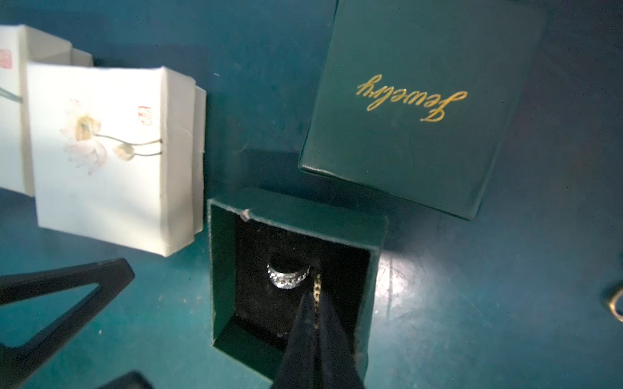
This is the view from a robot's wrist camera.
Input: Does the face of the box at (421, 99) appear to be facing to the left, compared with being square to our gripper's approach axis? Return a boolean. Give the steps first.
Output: Normal (right, down, forward): x=-0.19, y=0.17, z=-0.97
Fingers: x=0.00, y=-0.47, z=0.88
Result: true
